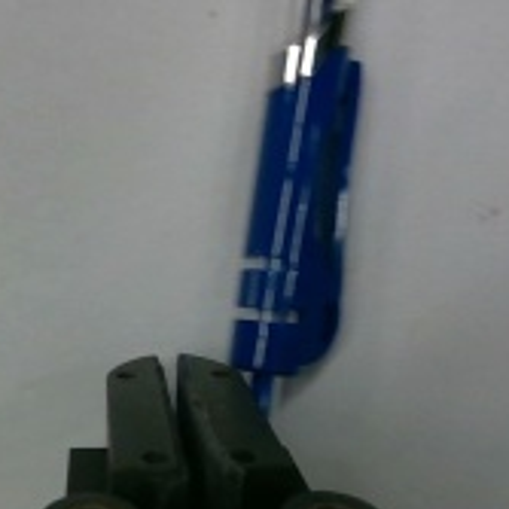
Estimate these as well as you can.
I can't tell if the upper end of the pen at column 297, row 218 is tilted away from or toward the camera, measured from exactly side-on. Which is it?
Away.

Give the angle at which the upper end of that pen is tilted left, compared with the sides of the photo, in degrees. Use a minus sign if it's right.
-8

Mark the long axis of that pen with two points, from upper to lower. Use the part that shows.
column 326, row 1 and column 271, row 408

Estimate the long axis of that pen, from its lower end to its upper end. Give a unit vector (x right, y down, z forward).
x=0.12, y=-0.99, z=0.11

